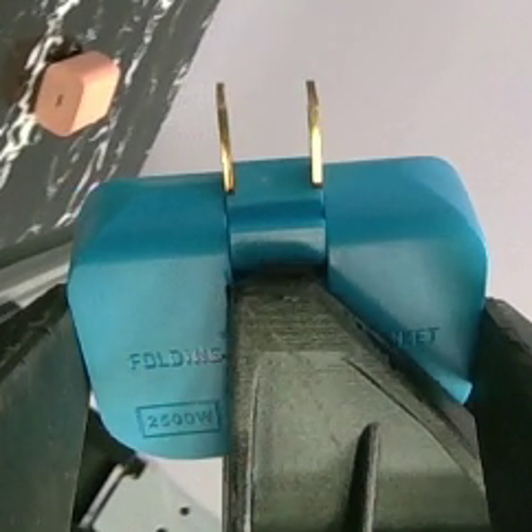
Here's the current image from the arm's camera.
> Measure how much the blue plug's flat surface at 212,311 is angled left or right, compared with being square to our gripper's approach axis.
Right by 2 deg
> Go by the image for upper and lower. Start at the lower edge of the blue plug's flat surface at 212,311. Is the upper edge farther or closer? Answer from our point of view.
Closer
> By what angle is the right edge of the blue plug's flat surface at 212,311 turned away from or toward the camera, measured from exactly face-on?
Toward the camera by 4 deg
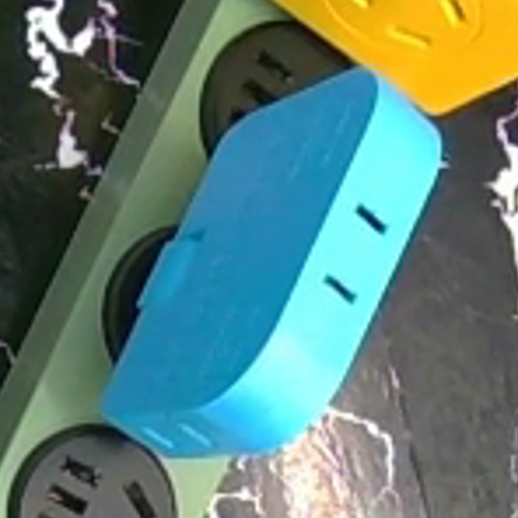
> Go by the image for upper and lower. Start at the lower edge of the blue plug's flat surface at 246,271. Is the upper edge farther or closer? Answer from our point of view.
Farther
